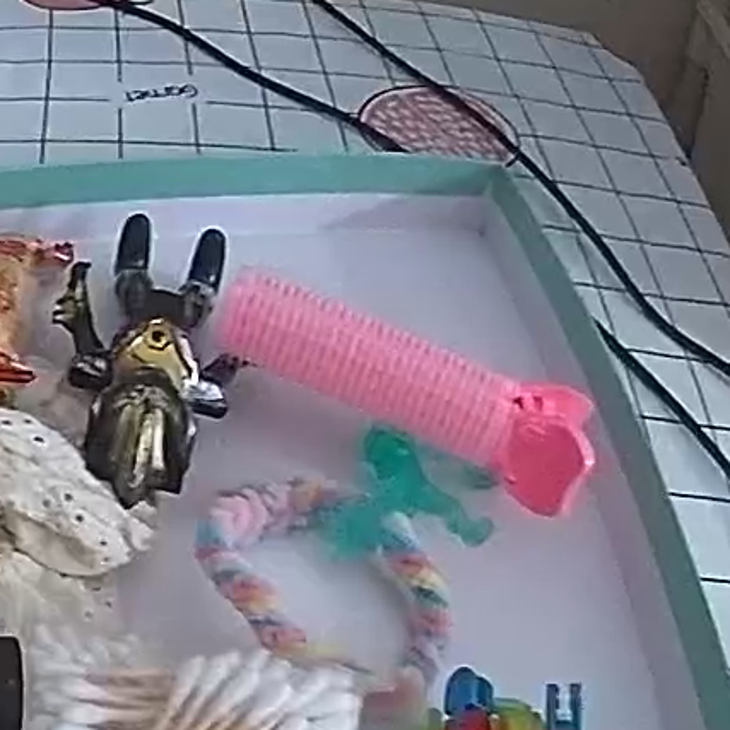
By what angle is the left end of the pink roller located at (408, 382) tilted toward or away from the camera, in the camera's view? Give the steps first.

Ends: left (221, 303); right (590, 470)
Axis, right to left (right, down, forward): (-0.93, -0.37, -0.02)
Result: 4° toward

